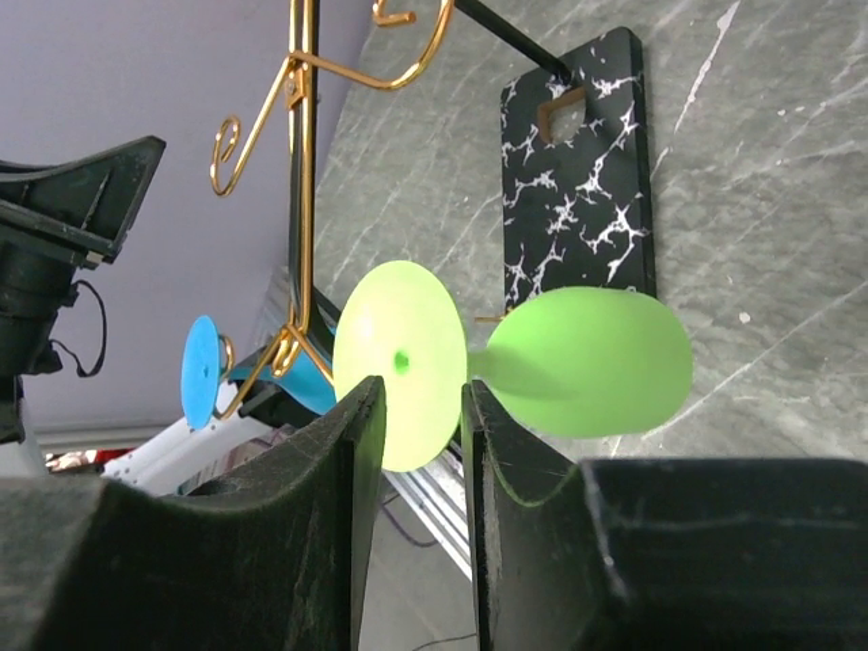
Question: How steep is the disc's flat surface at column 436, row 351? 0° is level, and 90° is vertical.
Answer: 3°.

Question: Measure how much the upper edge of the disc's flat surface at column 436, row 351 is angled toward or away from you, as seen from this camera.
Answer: 1° away from me.

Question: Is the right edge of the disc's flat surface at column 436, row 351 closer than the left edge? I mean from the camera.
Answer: Yes.

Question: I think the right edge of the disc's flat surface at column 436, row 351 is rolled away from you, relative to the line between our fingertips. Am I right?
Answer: No.

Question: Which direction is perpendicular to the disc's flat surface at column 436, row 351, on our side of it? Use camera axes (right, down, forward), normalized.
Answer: [-0.70, -0.04, -0.71]

